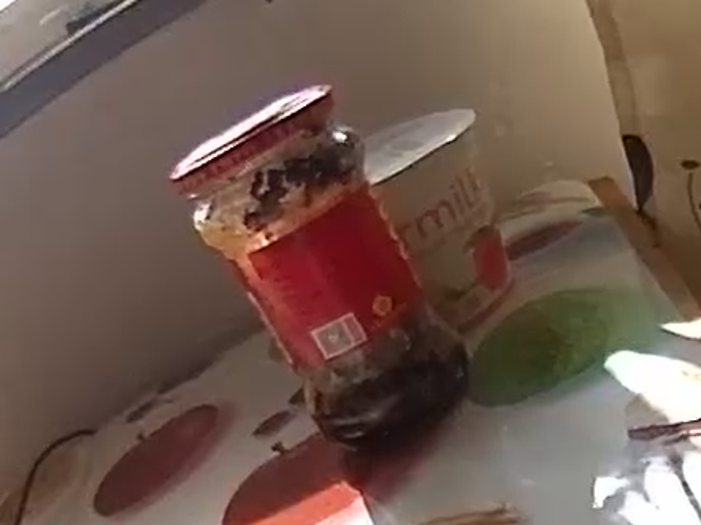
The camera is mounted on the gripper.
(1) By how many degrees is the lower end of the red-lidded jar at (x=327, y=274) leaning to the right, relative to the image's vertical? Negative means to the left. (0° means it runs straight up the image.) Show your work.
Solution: Ends: lower (x=410, y=434); upper (x=246, y=115)
Result: 27
